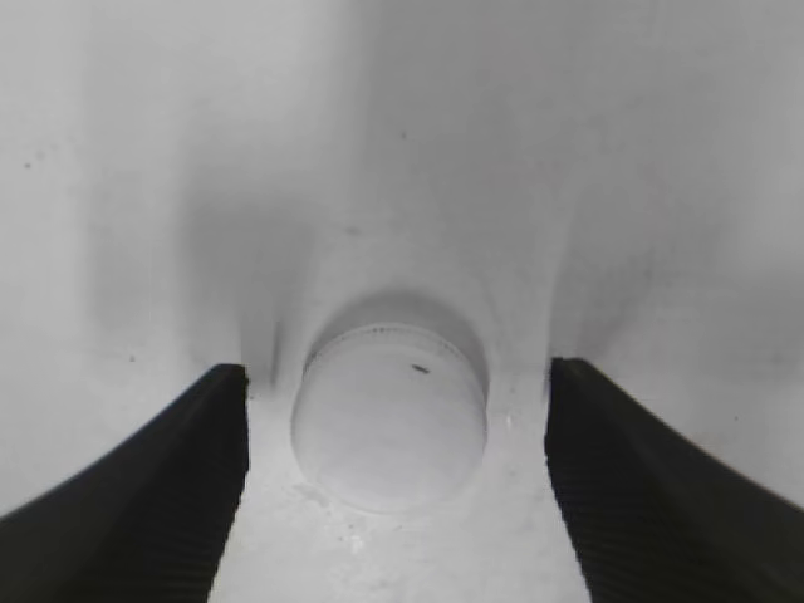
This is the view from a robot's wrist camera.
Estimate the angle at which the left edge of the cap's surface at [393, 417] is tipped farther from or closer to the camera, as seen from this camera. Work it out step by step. Normal (right, down, forward): [-0.05, 0.36, -0.93]
Result: 4° farther from the camera
